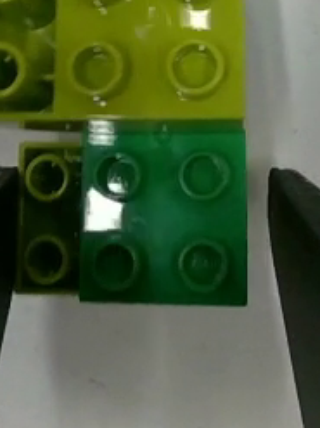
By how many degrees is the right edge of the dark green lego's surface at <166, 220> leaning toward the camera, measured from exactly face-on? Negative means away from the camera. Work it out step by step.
Normal (right, down, forward): x=-0.06, y=0.19, z=-0.98
Result: 3

